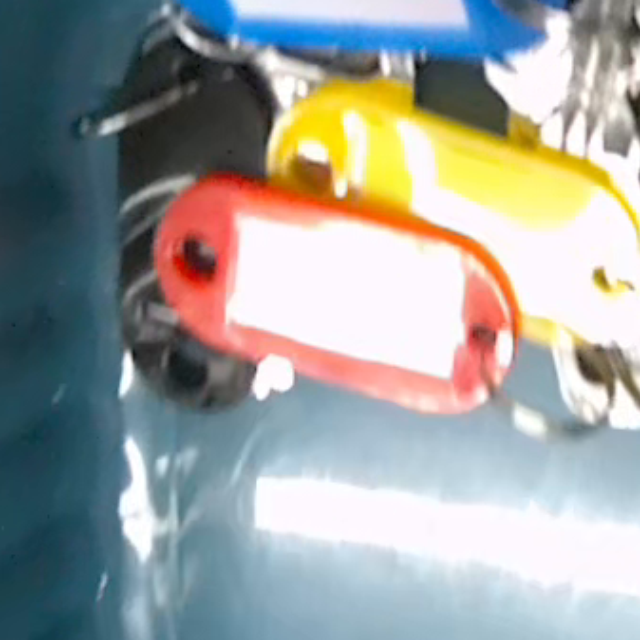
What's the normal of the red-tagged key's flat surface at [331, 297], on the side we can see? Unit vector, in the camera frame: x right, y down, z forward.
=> [-0.39, 0.42, -0.82]
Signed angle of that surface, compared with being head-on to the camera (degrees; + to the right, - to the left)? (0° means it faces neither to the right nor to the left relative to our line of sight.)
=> -25
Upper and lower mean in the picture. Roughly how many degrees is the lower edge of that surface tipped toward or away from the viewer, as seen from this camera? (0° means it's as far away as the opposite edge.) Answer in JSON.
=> {"direction": "away", "degrees": 26}
